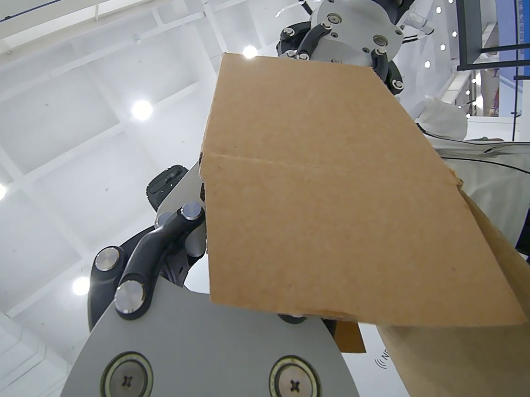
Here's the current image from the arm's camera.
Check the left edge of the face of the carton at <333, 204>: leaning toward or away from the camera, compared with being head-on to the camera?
Toward the camera.
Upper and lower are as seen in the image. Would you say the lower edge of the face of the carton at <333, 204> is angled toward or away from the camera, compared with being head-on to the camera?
Toward the camera.
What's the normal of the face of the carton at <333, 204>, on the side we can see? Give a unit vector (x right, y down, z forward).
x=0.19, y=-0.51, z=-0.84
